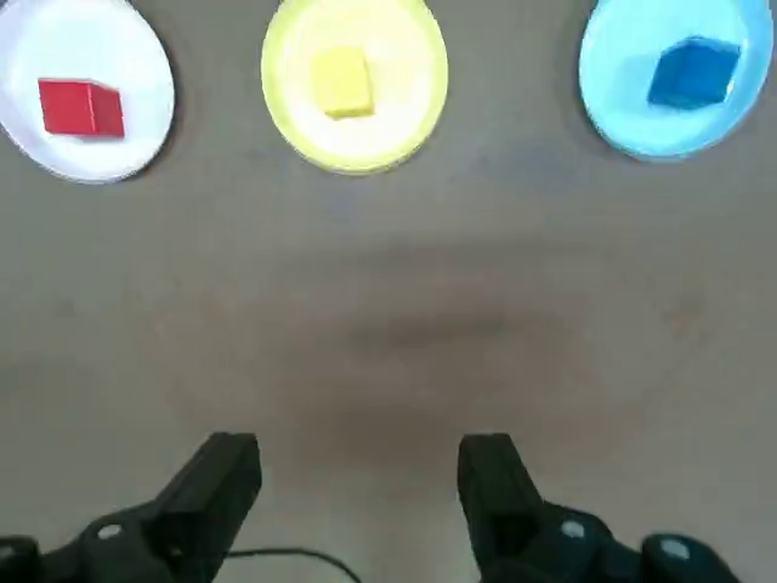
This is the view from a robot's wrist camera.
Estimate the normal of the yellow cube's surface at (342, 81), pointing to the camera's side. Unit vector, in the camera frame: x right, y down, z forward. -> x=-0.01, y=0.26, z=-0.97
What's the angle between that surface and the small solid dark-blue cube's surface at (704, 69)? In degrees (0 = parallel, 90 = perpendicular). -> 2°
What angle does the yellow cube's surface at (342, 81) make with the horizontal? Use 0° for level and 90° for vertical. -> 1°
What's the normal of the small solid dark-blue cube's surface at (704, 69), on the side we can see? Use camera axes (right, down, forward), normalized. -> x=-0.02, y=0.23, z=-0.97
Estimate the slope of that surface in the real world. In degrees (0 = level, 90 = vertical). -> 1°
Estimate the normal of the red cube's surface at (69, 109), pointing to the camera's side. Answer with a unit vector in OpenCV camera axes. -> x=-0.03, y=0.26, z=-0.97
